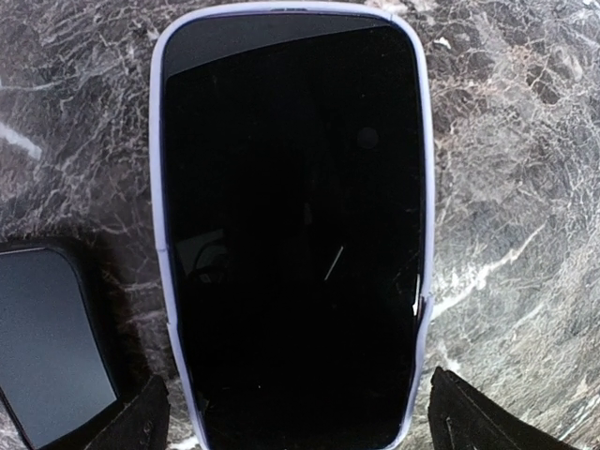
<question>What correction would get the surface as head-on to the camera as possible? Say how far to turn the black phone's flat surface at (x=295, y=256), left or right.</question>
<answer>turn it 4 deg left</answer>
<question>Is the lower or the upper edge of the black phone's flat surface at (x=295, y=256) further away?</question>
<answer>the lower edge</answer>
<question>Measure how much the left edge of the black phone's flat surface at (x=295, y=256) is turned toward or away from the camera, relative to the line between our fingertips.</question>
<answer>4 deg toward the camera</answer>
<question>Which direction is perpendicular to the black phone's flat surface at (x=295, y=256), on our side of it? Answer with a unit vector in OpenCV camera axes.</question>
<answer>x=0.08, y=0.16, z=-0.98</answer>
